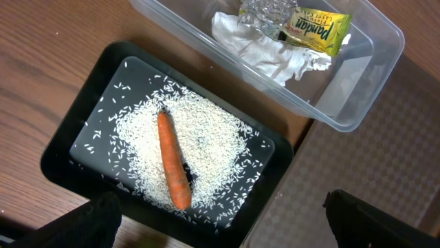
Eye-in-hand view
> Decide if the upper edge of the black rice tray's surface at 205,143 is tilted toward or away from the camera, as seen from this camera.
toward
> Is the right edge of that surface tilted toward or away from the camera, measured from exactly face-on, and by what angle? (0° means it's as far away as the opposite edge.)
5 degrees away
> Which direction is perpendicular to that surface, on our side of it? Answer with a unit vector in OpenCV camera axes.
x=0.15, y=0.10, z=-0.98
